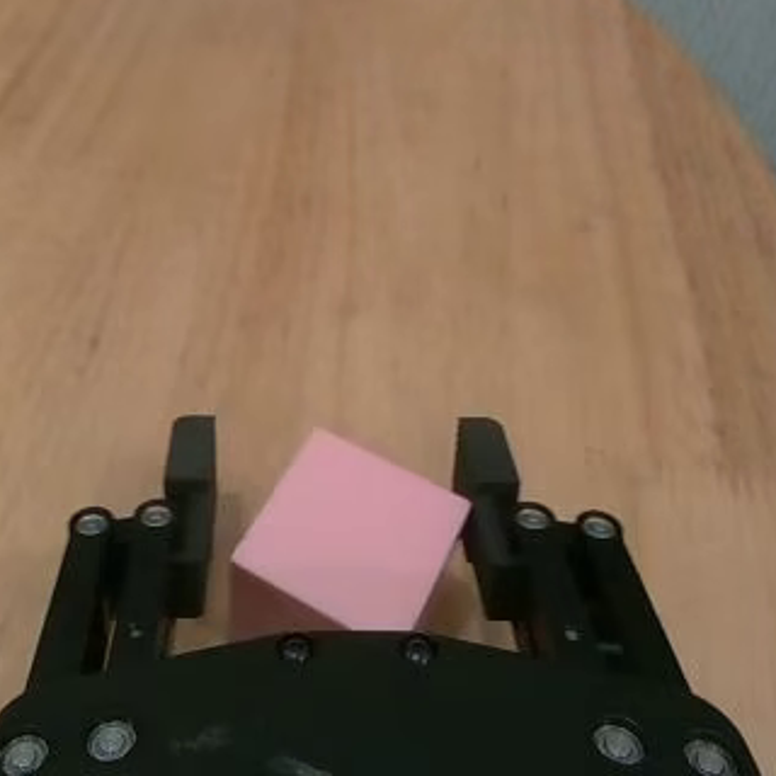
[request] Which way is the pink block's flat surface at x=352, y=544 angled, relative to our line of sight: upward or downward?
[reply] upward
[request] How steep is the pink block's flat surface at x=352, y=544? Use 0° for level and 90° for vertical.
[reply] 3°
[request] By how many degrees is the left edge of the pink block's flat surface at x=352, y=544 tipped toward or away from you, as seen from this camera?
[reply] toward me by 4°
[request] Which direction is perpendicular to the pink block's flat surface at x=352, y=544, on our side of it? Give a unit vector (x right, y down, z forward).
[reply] [0.09, -0.60, -0.79]
